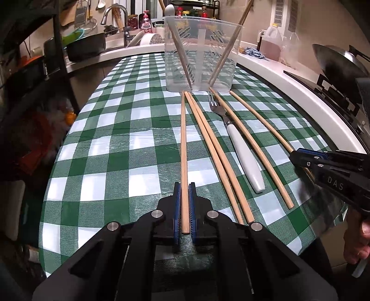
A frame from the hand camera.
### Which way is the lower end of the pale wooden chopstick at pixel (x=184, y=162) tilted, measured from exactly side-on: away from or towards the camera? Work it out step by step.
Ends: lower (x=185, y=234); upper (x=182, y=91)
Axis, upper to lower (right, down, forward): x=0.02, y=0.72, z=-0.70
Result: Towards

